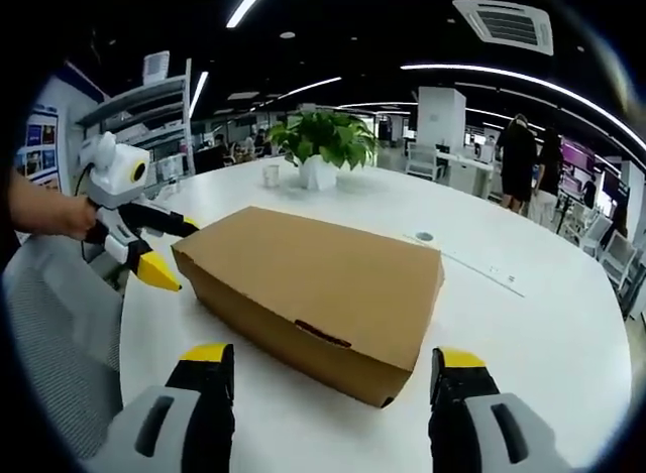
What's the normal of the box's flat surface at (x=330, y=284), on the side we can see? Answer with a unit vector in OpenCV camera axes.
x=-0.02, y=-0.89, z=-0.46

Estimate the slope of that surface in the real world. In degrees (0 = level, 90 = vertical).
0°

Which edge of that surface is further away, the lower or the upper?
The upper edge

